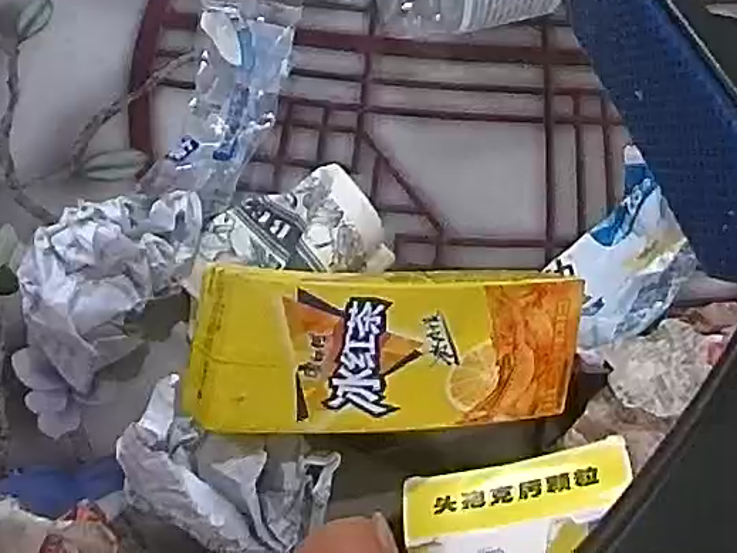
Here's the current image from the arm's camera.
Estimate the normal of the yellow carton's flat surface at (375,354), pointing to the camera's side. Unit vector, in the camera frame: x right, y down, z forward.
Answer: x=0.40, y=0.15, z=-0.90
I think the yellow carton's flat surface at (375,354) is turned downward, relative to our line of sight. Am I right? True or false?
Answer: true
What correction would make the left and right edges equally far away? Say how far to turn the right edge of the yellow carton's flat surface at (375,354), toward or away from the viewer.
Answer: turn it 25° toward the viewer
